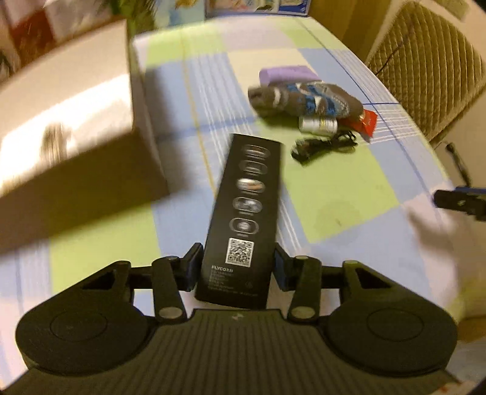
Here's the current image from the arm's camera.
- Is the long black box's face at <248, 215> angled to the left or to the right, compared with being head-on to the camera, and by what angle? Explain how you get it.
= Normal (right, down, forward): x=0.08, y=-0.43, z=-0.90
Result: 6° right
